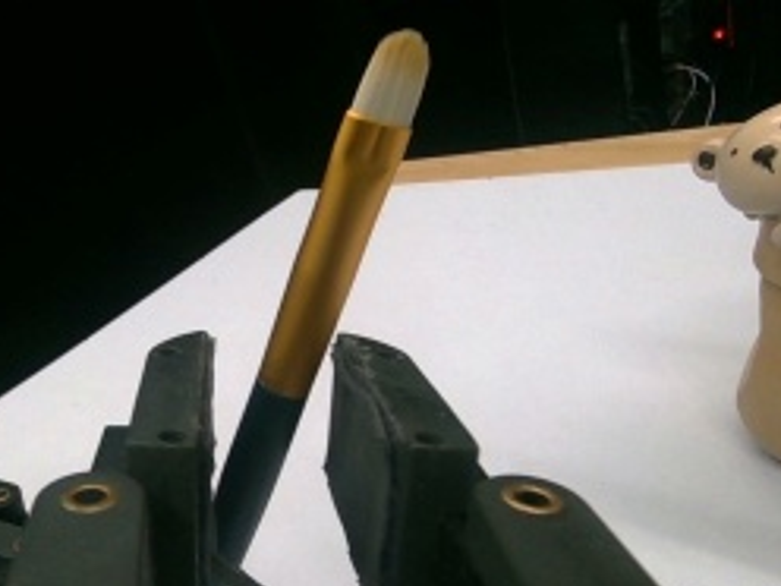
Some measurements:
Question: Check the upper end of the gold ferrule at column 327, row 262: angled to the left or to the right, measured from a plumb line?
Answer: right

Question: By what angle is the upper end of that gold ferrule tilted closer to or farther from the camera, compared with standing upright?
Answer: 0°

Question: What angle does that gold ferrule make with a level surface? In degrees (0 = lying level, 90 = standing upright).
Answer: 51°

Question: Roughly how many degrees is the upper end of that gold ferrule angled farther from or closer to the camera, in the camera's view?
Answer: 17° closer

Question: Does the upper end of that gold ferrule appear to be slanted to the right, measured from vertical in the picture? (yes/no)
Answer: yes

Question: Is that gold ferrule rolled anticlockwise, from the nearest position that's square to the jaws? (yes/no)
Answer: no

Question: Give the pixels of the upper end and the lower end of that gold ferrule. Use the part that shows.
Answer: column 380, row 119 and column 277, row 393

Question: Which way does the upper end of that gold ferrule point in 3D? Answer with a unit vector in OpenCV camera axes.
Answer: [0.37, -0.88, -0.29]

